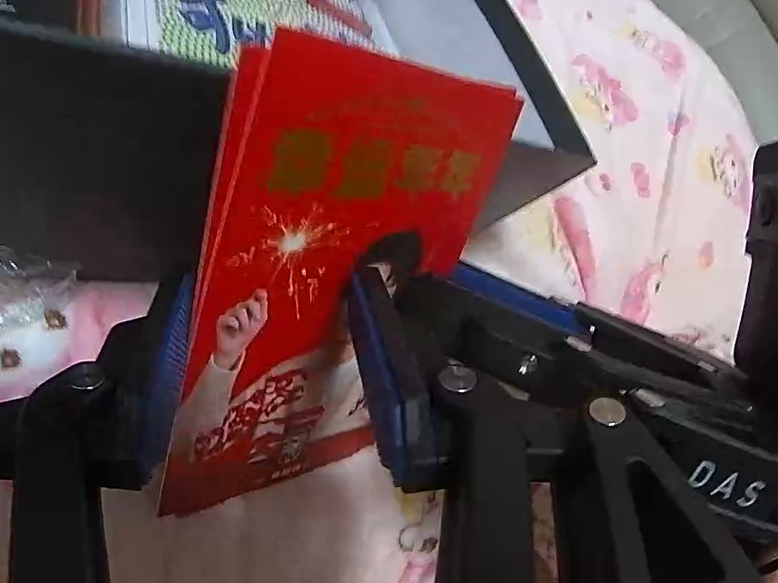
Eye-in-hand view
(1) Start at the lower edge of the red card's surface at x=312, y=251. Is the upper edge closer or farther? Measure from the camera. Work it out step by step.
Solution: Normal (right, down, forward): x=0.67, y=0.51, z=-0.53
Result: Closer
